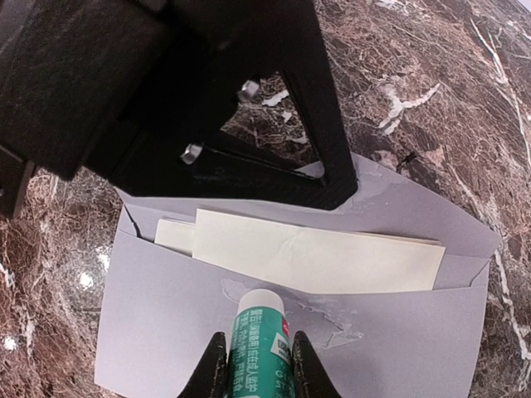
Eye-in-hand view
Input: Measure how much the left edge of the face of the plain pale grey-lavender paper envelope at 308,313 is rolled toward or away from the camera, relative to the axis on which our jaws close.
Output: away by 1°
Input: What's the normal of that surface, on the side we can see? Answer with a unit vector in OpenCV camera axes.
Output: x=0.00, y=-0.25, z=-0.97
